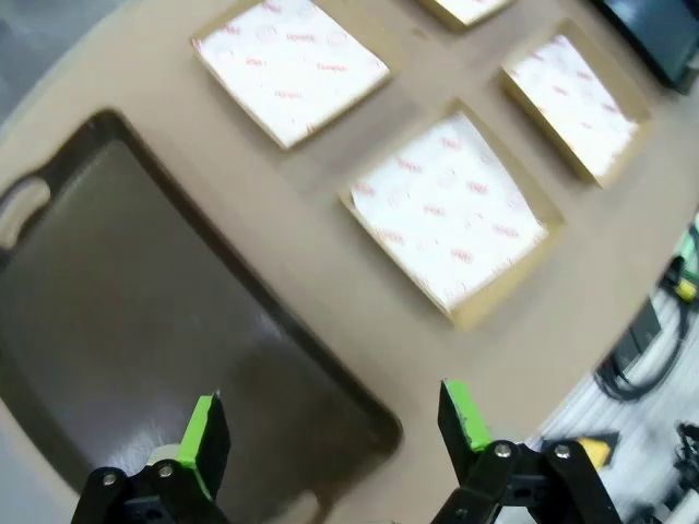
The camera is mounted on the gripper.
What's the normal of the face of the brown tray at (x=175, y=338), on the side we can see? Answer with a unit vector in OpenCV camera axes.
(0.07, -0.04, -1.00)
